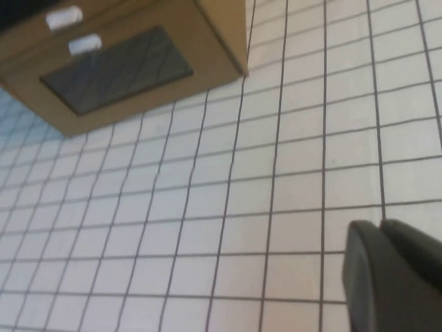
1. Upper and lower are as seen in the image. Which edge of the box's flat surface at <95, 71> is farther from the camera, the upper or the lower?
the lower edge
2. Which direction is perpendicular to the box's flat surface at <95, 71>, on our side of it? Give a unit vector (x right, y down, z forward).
(-0.05, 0.81, -0.58)
